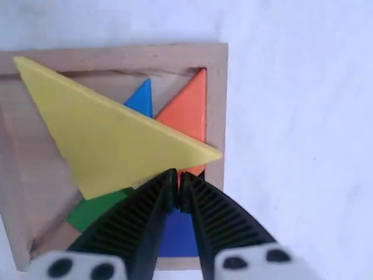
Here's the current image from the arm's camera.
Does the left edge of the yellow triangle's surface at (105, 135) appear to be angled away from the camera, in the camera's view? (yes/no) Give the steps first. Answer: Normal (right, down, forward): [-0.14, 0.37, -0.92]
Result: yes
